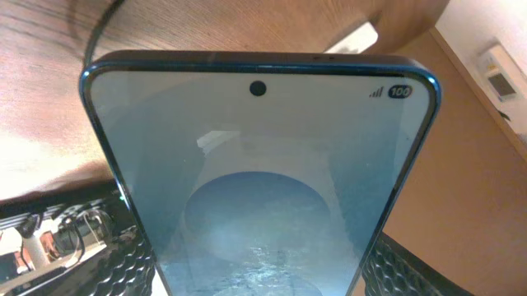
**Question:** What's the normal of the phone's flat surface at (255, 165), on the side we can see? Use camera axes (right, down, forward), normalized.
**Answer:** [-0.03, 0.56, -0.83]

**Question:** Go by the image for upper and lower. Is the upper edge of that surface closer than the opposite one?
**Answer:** yes

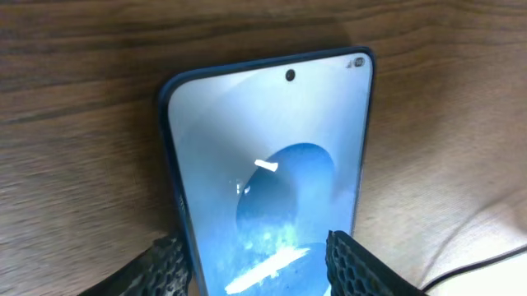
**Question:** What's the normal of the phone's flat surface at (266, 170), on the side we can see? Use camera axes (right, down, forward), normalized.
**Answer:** [0.45, 0.35, -0.82]

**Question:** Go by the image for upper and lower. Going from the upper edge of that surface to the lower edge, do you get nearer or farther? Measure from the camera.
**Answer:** farther

